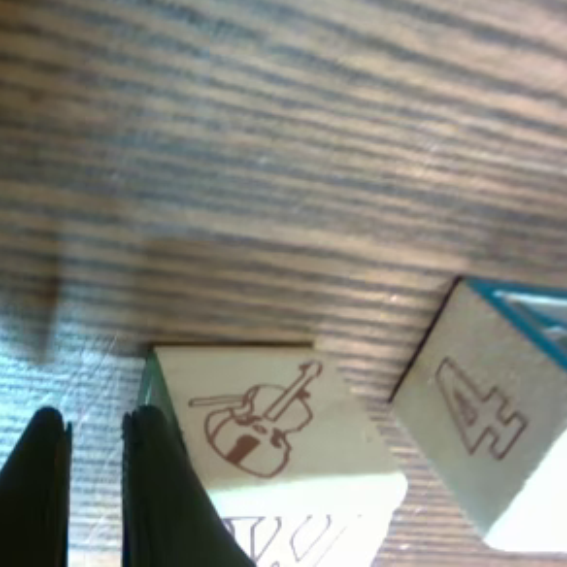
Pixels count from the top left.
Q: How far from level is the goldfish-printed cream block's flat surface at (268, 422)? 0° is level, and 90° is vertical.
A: 86°
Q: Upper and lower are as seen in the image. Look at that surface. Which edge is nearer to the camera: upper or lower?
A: lower
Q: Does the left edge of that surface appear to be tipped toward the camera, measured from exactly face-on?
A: yes
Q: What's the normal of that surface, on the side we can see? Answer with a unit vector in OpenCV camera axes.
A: (0.26, -0.79, -0.55)
